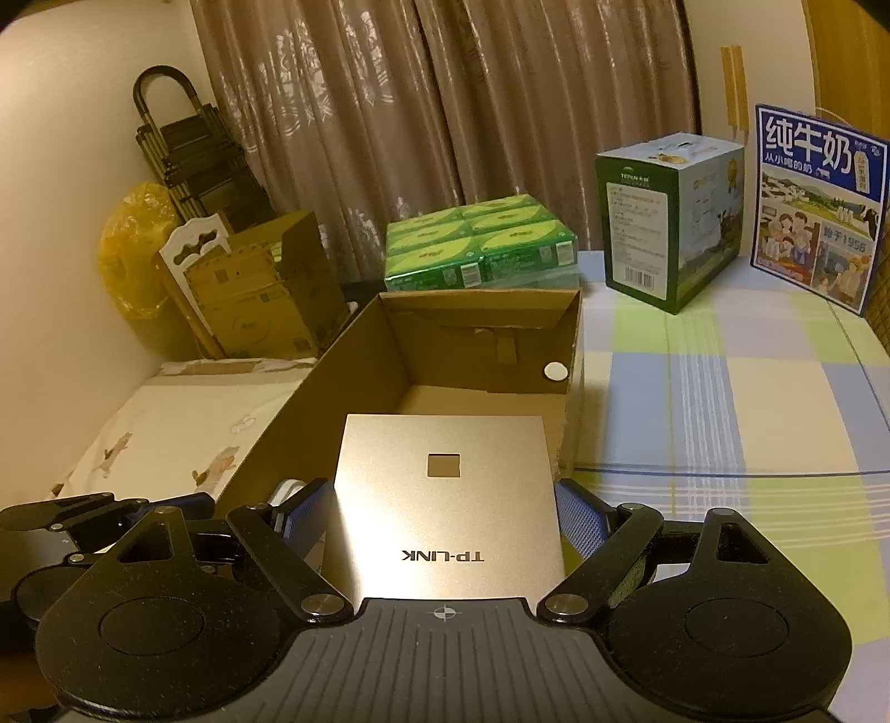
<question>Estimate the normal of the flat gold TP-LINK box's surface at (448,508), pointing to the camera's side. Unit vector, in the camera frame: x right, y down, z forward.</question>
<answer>x=0.01, y=-0.71, z=-0.70</answer>
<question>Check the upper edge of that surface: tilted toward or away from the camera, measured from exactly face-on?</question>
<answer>away</answer>
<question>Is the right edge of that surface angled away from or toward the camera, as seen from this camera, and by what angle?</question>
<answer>away by 1 deg</answer>
